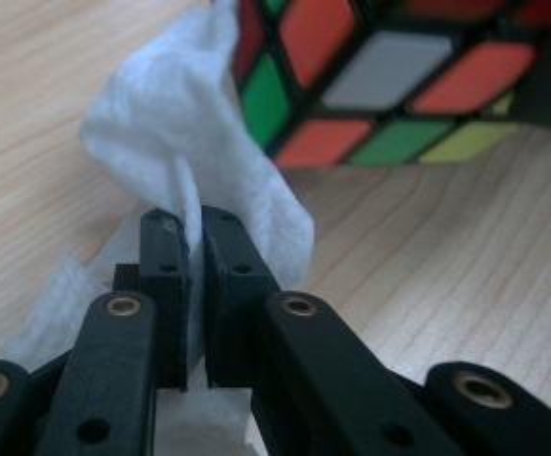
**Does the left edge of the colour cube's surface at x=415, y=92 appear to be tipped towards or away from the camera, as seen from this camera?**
towards

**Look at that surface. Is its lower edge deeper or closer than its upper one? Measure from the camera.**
deeper

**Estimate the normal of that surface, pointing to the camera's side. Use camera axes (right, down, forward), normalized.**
(0.24, 0.91, -0.33)

